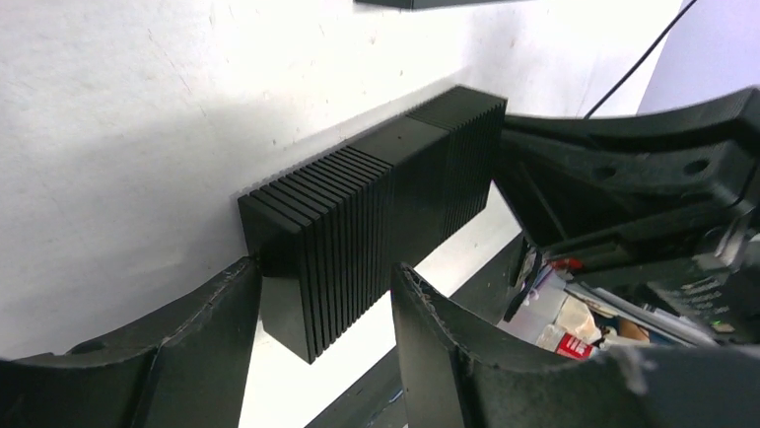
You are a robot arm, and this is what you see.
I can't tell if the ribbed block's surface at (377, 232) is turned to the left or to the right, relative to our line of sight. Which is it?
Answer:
right
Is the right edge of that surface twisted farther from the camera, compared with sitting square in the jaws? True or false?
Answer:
true
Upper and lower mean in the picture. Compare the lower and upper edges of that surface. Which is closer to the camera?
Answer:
upper
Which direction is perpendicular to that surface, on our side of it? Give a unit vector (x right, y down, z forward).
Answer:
[0.77, 0.36, -0.52]
